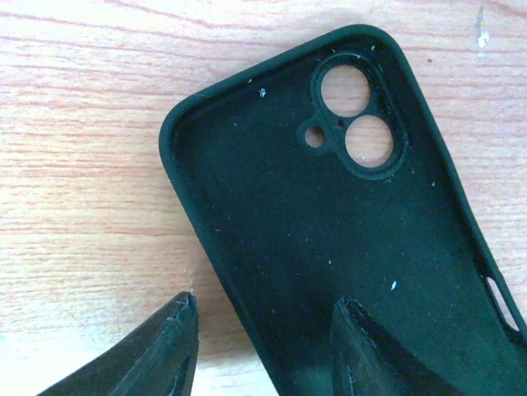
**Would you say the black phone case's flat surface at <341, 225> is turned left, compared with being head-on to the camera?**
No

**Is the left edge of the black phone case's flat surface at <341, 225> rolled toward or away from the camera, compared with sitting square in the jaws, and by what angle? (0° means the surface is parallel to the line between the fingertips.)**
Toward by 8 deg

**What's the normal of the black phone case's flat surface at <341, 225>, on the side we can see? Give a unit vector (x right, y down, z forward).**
[0.13, 0.02, -0.99]

